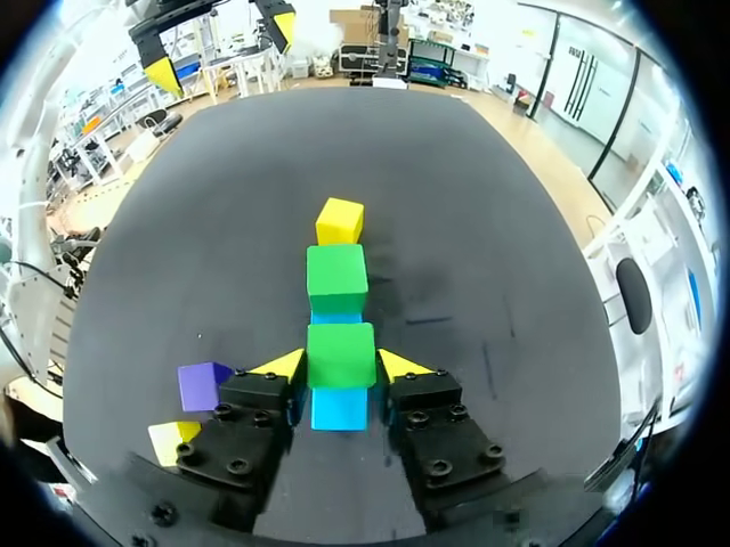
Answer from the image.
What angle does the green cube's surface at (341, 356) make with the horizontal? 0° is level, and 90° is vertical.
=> 2 degrees.
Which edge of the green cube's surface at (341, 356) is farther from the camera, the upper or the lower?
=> Upper.
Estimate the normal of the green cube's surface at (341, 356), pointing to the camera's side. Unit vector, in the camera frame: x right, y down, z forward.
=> (0.09, -0.51, -0.86)
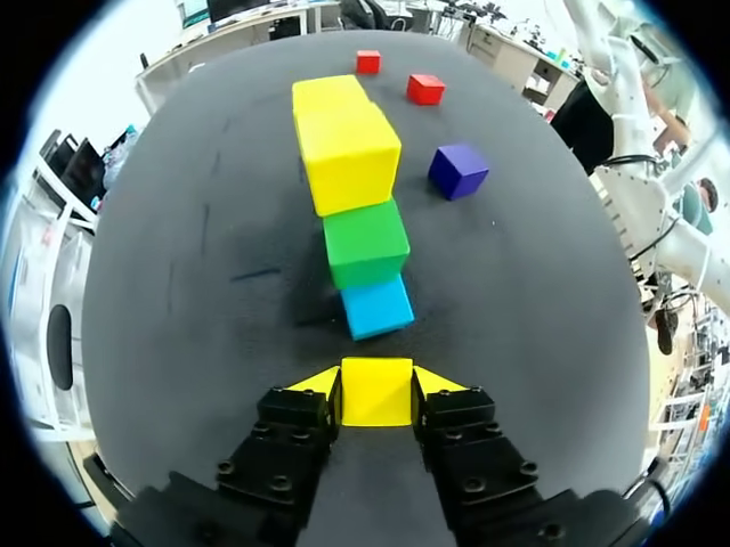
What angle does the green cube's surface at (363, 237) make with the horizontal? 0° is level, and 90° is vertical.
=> 5 degrees.
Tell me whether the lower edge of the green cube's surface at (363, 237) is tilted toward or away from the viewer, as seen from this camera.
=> Toward.
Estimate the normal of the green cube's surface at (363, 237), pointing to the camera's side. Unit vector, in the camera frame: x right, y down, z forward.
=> (0.05, -0.25, -0.97)
